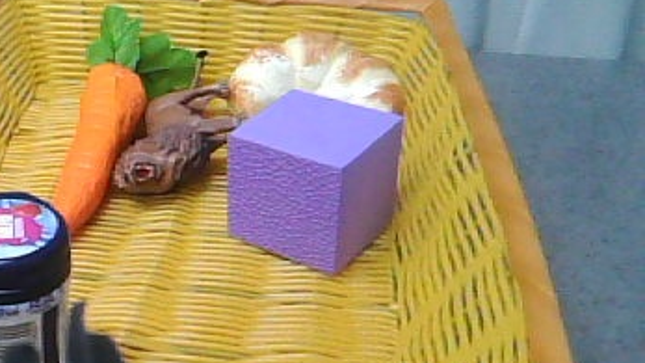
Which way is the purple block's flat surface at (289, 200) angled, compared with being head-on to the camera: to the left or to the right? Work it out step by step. Normal (right, down, forward): [-0.46, 0.44, -0.77]
Result: to the left
